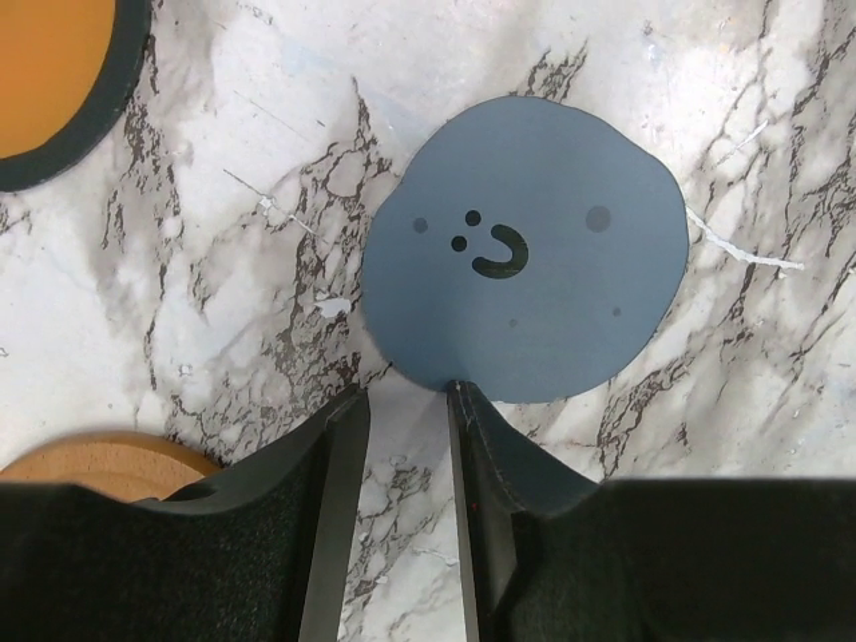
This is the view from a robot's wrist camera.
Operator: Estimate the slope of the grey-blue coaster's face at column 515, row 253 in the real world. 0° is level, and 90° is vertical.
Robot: 1°.
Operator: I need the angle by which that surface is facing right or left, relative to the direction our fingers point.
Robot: 4° right.
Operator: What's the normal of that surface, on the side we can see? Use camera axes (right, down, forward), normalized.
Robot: [0.05, 0.25, -0.97]
